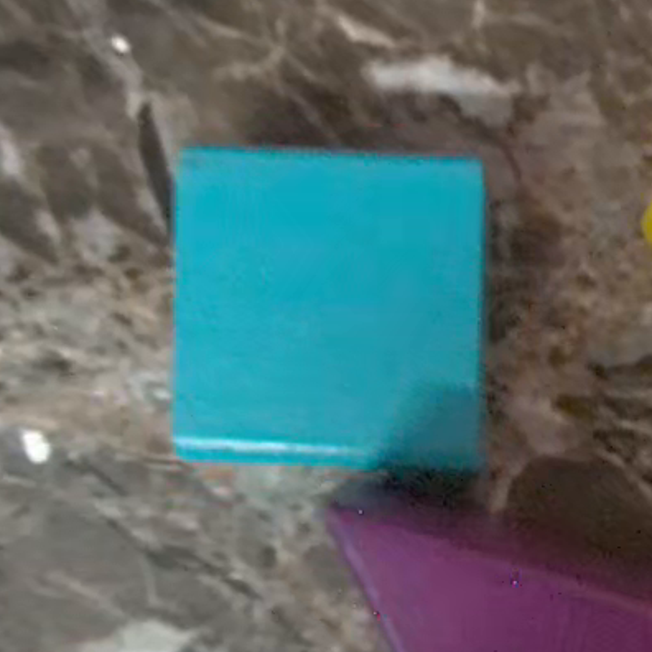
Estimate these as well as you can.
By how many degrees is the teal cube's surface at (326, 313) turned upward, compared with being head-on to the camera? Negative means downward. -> 8
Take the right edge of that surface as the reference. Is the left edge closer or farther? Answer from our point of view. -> Farther
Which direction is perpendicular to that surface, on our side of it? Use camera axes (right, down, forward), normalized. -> (-0.22, -0.12, -0.97)
